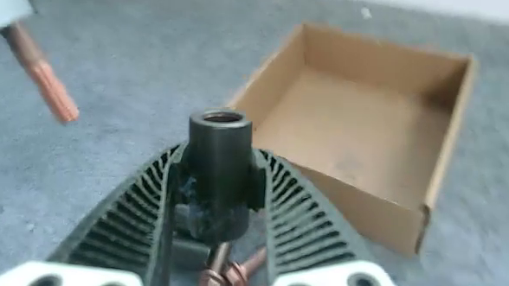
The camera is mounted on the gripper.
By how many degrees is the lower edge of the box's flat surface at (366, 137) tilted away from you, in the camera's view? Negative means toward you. -41
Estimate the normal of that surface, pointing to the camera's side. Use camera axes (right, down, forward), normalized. (-0.10, -0.64, -0.76)
